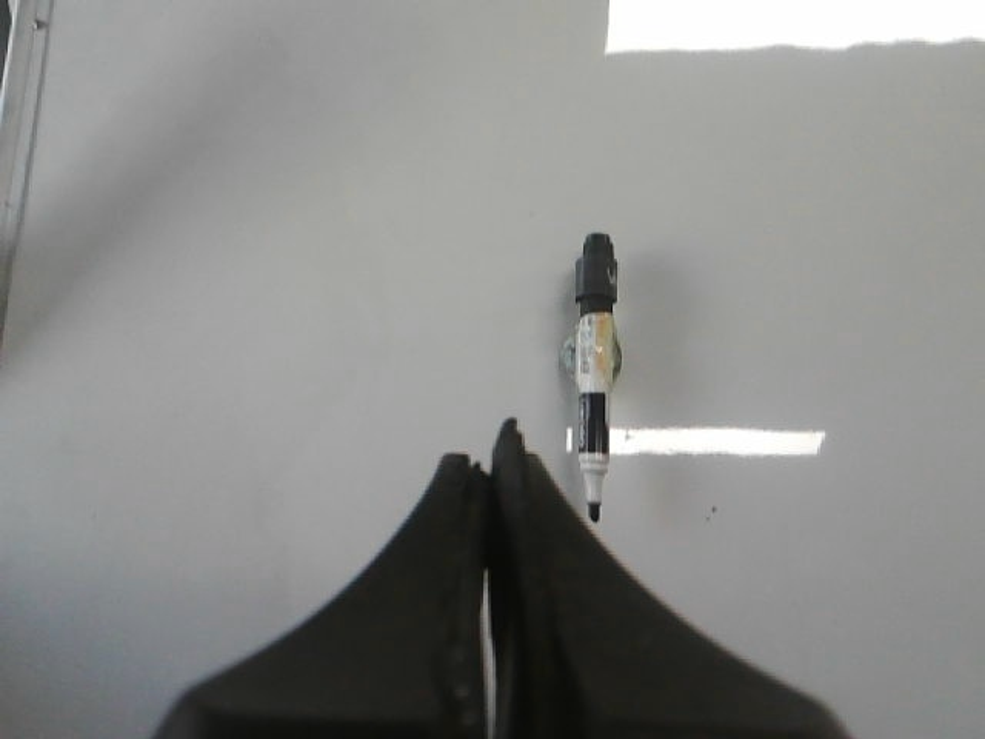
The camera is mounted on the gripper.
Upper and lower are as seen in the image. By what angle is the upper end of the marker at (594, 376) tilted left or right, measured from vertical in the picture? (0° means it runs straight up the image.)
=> 1 degree right
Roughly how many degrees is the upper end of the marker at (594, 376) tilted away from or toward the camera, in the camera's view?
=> 8 degrees away
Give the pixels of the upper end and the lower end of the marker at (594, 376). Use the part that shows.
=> (597, 234) and (592, 521)
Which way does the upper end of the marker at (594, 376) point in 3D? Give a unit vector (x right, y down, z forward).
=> x=0.04, y=-0.99, z=0.14
